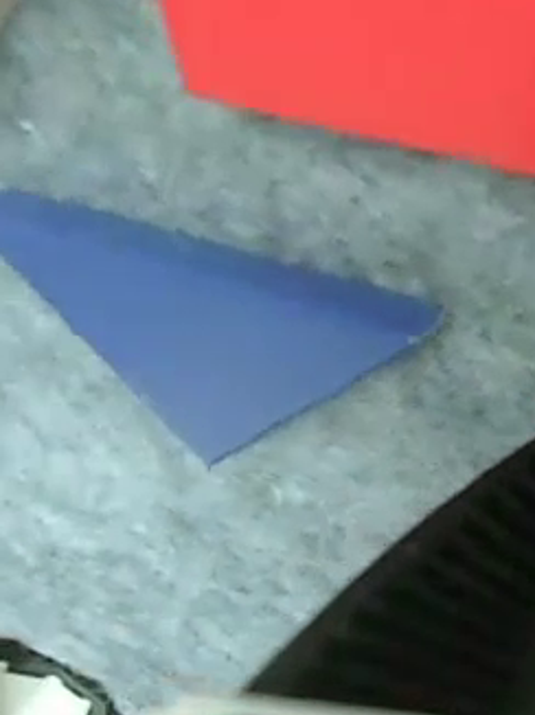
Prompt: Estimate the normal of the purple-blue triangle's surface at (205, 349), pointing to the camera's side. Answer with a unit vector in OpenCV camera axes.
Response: (-0.55, 0.55, -0.63)

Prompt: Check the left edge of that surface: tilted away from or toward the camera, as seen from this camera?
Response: Away from the camera

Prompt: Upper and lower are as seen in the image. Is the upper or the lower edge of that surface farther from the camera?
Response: The lower edge

